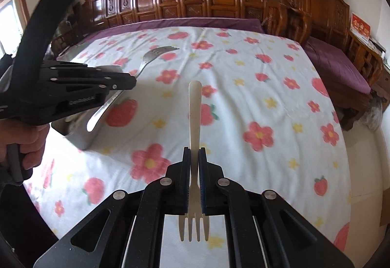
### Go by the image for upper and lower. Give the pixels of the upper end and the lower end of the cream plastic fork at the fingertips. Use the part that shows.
(195, 81) and (194, 241)

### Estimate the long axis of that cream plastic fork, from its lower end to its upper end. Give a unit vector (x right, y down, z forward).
x=0.01, y=-0.95, z=0.30

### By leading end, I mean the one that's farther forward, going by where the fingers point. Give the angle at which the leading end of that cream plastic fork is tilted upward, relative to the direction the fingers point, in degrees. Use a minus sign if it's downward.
51

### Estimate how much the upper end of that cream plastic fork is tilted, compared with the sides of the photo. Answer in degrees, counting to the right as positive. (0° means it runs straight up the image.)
0

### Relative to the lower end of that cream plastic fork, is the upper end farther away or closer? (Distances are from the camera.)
farther away

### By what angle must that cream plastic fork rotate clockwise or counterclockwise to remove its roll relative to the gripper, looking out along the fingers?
0 degrees

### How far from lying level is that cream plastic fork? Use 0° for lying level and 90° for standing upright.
14 degrees

